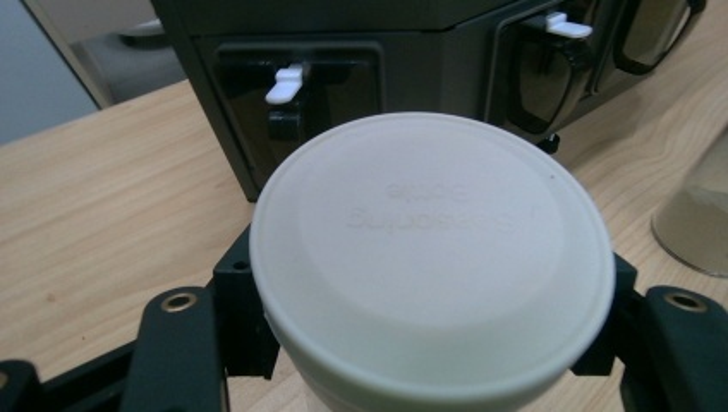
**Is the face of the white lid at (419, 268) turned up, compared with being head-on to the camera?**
yes

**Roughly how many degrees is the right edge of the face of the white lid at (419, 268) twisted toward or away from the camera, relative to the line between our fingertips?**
0°

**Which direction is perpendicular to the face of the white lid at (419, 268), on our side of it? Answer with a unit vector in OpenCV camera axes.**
(0.00, -0.65, -0.76)

